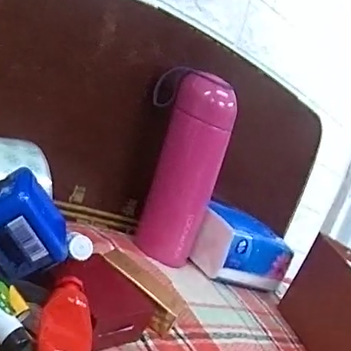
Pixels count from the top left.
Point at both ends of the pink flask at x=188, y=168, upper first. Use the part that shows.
x=213, y=74 and x=156, y=260

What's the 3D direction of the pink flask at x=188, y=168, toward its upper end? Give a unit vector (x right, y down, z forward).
(0.35, -0.91, -0.21)

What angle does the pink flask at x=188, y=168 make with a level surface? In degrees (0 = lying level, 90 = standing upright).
84°

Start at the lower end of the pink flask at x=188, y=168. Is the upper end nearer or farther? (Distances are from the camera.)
nearer

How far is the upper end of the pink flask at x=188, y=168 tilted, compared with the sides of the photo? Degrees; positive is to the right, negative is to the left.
17

